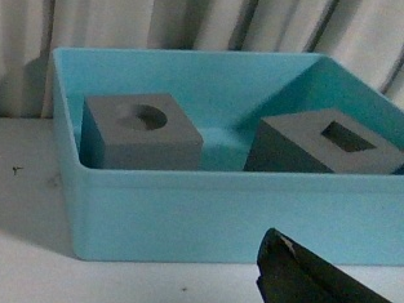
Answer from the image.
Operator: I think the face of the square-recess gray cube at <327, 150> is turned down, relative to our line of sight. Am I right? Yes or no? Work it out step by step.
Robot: Normal (right, down, forward): [0.26, -0.81, -0.53]
Result: No.
